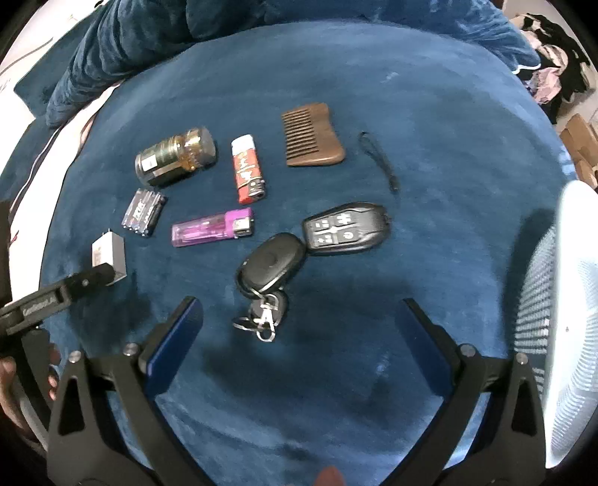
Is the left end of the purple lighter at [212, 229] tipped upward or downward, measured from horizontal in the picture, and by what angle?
downward by 10 degrees

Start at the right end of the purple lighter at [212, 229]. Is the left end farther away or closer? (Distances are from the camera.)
farther away

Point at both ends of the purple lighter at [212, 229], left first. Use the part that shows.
[170, 236] and [253, 221]

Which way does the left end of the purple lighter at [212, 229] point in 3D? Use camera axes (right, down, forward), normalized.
[-0.98, 0.13, 0.17]

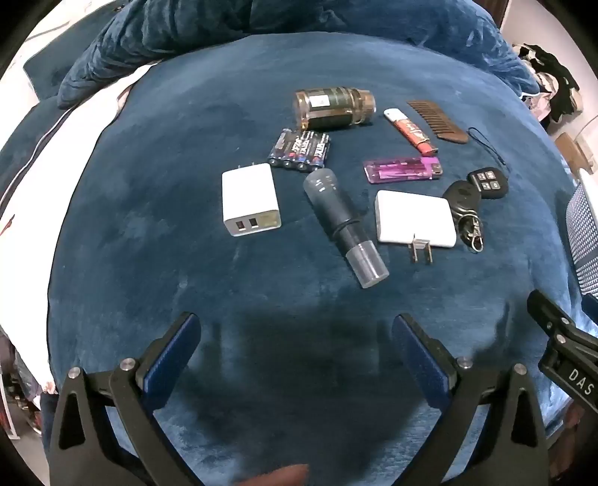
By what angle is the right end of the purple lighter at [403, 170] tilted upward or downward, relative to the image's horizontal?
upward by 5 degrees

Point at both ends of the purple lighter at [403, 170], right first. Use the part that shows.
[442, 167] and [364, 174]

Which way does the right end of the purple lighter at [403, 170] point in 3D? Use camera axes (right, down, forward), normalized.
[0.98, -0.17, -0.04]

